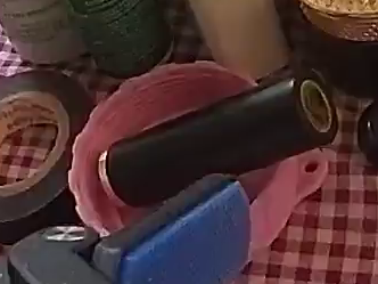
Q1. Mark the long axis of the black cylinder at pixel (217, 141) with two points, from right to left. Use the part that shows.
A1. (331, 96) and (104, 186)

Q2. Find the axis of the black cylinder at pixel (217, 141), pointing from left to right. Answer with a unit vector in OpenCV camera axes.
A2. (0.75, -0.30, -0.59)

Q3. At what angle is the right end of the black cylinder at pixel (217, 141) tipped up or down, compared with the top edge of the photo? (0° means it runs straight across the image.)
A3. 21° up

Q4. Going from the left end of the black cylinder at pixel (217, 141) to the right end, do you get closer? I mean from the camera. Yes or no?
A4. Yes

